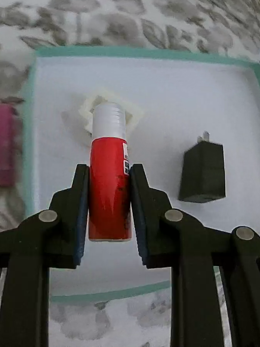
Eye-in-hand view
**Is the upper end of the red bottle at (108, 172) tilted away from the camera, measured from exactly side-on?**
Yes.

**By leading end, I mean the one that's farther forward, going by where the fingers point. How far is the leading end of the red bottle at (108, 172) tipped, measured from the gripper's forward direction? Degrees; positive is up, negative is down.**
40

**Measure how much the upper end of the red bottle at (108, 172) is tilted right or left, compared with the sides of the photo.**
0°.

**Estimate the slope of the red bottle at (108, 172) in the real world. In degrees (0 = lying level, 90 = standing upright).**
10°.

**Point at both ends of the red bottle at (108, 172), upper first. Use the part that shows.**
(109, 102) and (108, 241)

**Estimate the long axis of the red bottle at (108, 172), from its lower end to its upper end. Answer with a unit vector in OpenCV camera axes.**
(-0.03, -0.94, 0.34)

